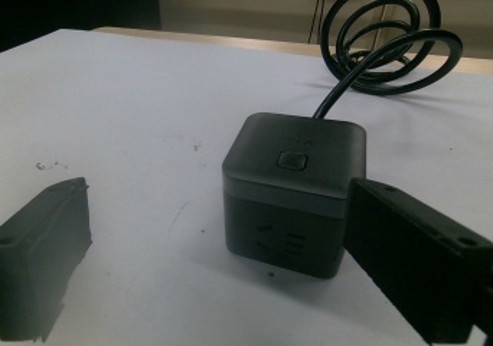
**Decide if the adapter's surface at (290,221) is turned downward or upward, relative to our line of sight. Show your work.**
Normal (right, down, forward): x=-0.26, y=0.60, z=-0.75
Result: Downward

